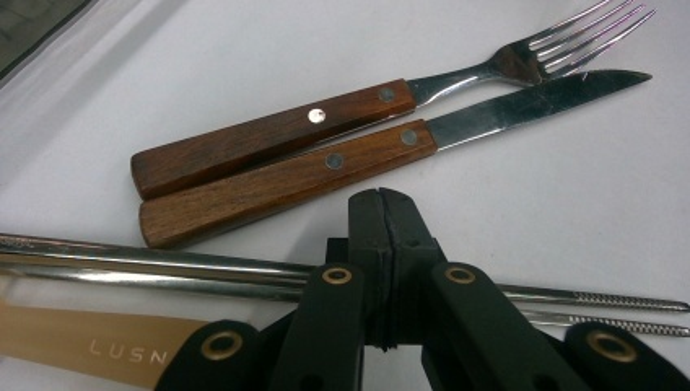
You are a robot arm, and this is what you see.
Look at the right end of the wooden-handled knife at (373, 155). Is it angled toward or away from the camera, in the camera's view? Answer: away
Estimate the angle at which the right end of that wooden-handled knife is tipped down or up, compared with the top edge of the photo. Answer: 18 deg up
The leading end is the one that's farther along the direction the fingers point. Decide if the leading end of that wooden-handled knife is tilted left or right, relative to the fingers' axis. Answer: right
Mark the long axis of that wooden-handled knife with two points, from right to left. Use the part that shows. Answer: (647, 66) and (141, 230)
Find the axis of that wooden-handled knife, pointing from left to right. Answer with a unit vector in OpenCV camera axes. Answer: [0.92, -0.32, 0.23]
